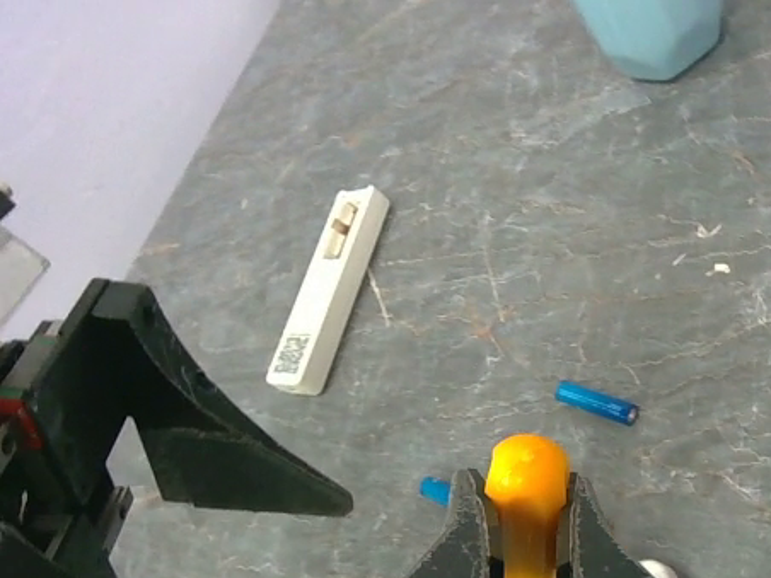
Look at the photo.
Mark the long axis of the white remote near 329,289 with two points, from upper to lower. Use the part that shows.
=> 368,184 and 290,393
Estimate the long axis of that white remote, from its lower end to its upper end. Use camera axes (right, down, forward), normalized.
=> [0.30, -0.85, 0.43]
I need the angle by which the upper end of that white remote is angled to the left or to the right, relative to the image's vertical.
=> Right by 20°
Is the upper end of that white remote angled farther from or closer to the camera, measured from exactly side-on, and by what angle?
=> Farther by 25°
